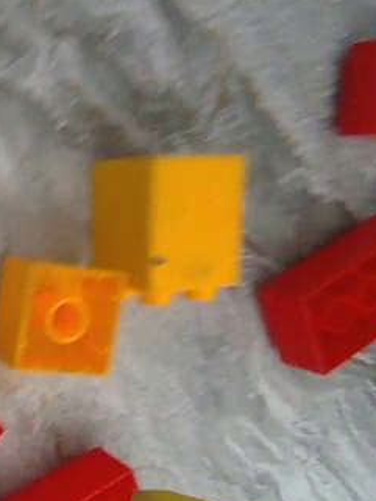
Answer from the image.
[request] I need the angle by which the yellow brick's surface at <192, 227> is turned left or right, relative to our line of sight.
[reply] right by 40 degrees
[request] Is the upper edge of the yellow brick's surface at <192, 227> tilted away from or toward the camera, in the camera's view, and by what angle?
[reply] toward by 5 degrees
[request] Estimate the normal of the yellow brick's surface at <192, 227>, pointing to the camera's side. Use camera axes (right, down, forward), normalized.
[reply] x=0.64, y=0.10, z=-0.76
